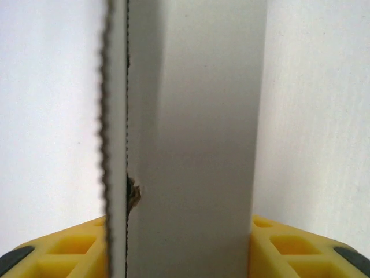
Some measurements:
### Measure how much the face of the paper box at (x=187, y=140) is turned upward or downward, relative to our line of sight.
Down by 5°

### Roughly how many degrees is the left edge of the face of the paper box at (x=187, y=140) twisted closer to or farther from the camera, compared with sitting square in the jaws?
Closer by 4°

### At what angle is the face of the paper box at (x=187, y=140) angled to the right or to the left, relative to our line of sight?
Right by 4°

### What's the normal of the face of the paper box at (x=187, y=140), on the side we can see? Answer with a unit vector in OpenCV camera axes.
x=0.05, y=0.07, z=-1.00

